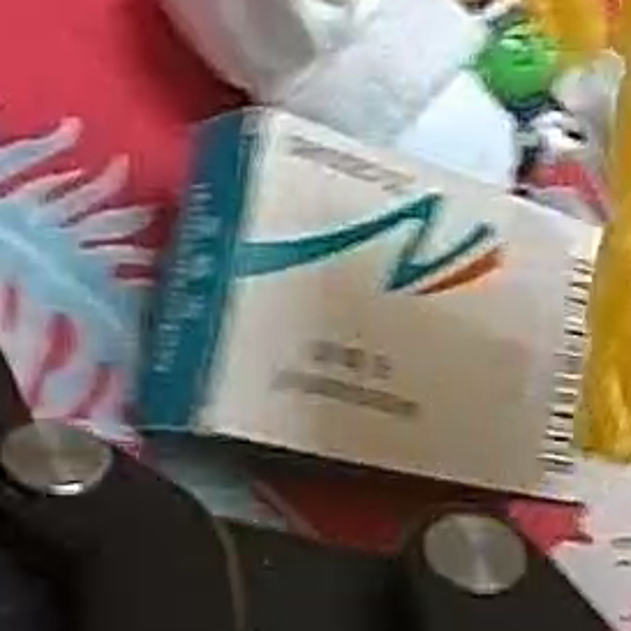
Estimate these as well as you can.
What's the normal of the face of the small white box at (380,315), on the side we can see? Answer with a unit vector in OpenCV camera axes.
x=0.64, y=-0.04, z=-0.77
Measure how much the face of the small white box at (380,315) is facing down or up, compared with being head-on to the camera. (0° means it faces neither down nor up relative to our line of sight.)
Up by 3 degrees
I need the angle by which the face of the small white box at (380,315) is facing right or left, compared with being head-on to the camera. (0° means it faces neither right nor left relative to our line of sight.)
Right by 43 degrees
